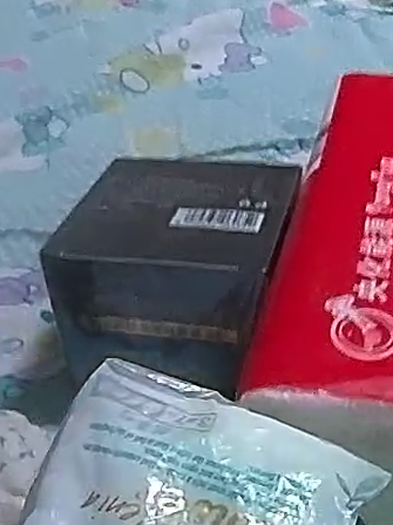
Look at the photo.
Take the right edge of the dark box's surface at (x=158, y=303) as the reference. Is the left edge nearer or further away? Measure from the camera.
Further away.
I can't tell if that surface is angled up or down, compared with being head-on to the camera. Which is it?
Down.
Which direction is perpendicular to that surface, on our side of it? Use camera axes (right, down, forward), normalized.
[-0.26, 0.50, -0.82]
